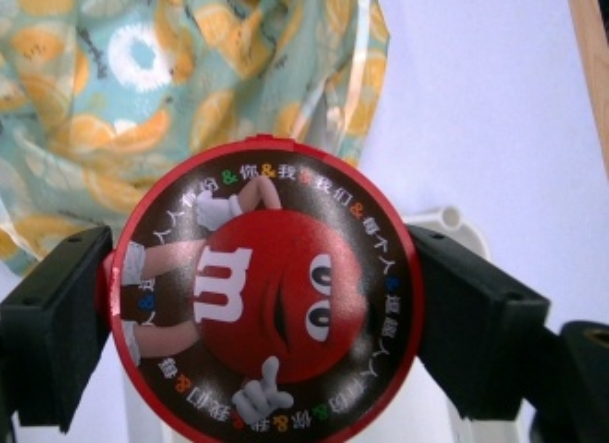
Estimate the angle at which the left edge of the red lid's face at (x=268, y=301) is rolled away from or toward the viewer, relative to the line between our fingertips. 0 deg
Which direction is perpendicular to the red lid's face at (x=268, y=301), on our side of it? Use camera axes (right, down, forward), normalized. (0.22, -0.05, -0.97)
